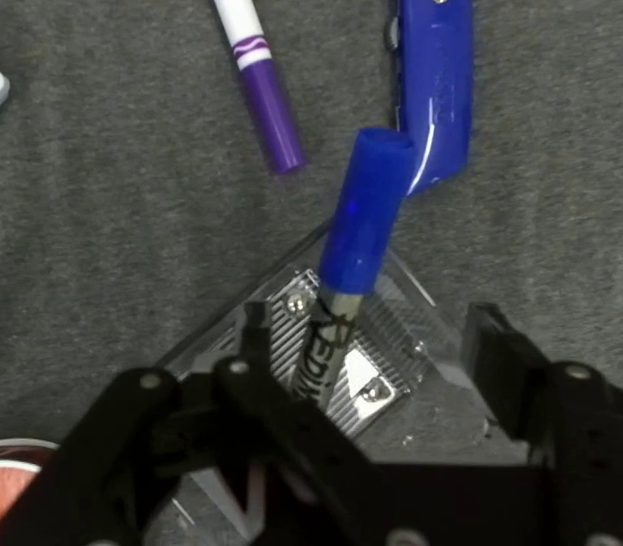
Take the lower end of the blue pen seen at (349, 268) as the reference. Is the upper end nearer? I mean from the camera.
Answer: Yes
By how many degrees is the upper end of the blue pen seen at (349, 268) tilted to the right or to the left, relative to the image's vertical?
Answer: Right by 17 deg
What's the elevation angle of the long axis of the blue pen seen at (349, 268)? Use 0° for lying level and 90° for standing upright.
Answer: 35 deg
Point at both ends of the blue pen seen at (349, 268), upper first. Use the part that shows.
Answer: (391, 130) and (308, 403)
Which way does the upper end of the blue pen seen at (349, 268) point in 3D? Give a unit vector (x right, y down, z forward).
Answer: (0.20, -0.79, -0.58)
